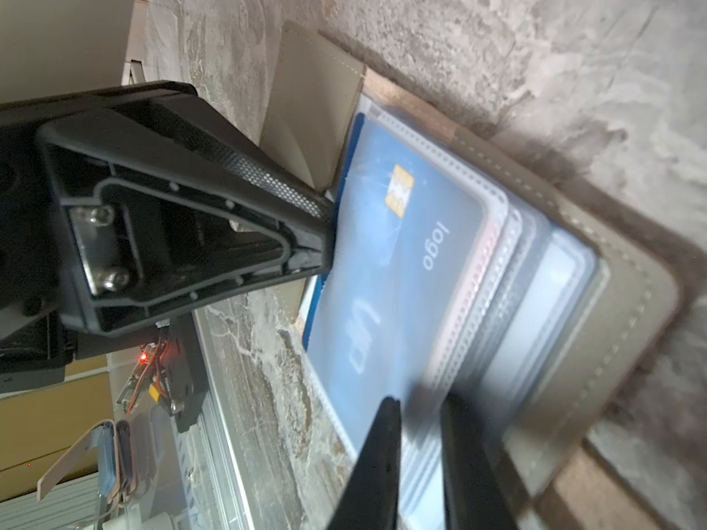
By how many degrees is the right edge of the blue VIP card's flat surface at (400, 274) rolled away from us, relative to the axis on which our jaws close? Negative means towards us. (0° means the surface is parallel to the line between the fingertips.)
-45
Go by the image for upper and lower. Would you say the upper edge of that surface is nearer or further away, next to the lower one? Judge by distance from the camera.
nearer
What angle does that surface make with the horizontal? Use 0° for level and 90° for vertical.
1 deg
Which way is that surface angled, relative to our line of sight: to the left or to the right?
to the left
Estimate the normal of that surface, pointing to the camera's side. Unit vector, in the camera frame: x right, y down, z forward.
[-0.81, 0.13, -0.57]
